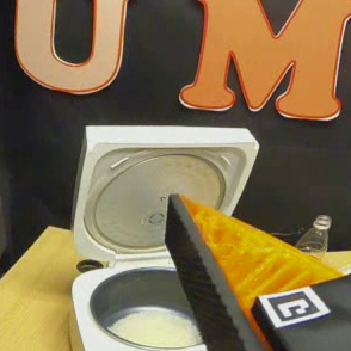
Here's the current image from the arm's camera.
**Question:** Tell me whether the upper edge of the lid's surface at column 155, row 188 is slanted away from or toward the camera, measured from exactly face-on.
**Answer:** toward

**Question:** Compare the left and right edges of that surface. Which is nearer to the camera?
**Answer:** left

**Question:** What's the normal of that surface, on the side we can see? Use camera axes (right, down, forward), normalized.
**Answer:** (0.31, 0.59, -0.74)

